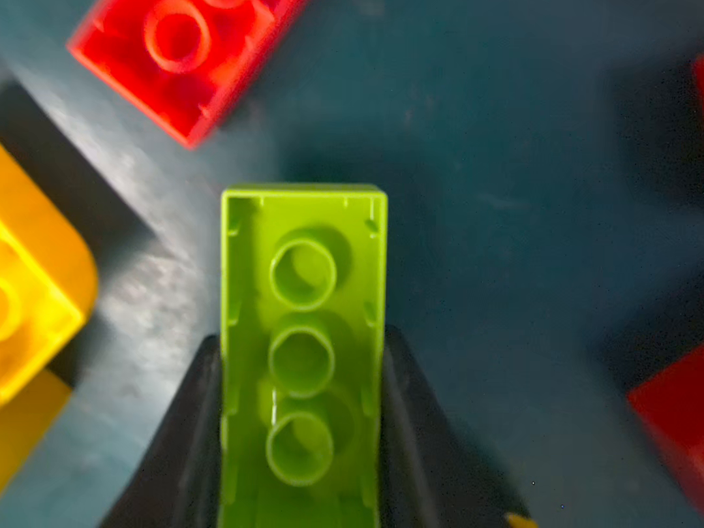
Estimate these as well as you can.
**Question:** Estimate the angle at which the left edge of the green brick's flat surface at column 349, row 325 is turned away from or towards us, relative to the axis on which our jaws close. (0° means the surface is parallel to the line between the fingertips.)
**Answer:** 6° away

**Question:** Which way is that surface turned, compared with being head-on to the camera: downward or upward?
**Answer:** Down

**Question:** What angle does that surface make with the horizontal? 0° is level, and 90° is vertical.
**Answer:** 6°

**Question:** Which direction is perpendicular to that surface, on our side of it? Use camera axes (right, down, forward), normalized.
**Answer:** x=0.07, y=0.24, z=-0.97

